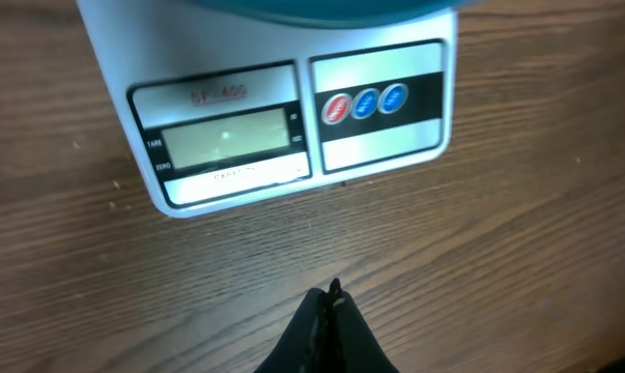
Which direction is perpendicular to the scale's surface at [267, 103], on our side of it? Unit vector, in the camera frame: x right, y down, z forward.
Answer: (0.24, 0.40, -0.89)
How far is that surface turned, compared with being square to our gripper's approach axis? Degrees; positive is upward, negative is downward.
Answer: 2
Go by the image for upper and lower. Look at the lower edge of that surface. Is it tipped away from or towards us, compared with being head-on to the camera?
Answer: away
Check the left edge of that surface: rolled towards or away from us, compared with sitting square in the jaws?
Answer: towards
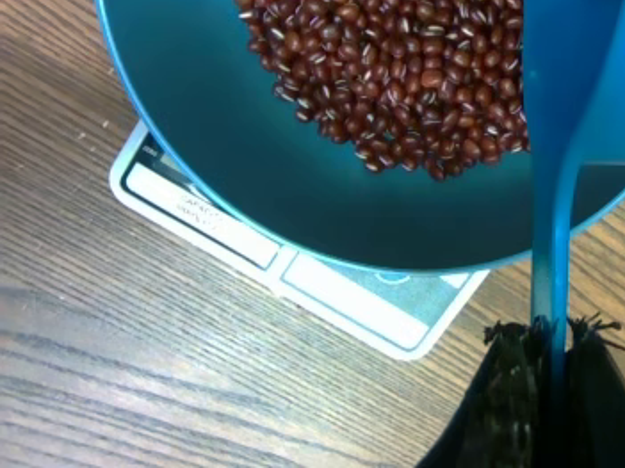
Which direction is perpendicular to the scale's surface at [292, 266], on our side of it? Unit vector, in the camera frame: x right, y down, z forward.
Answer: (-0.29, 0.36, -0.88)
